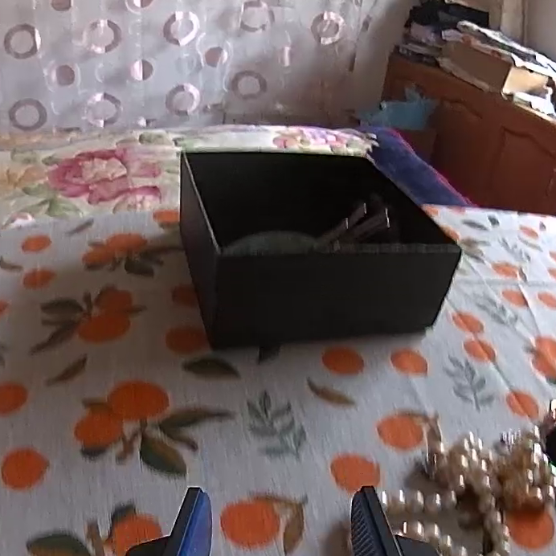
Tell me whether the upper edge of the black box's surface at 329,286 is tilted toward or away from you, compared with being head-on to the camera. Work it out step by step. Normal (right, down, forward): x=0.26, y=0.58, z=-0.77
Result: Toward
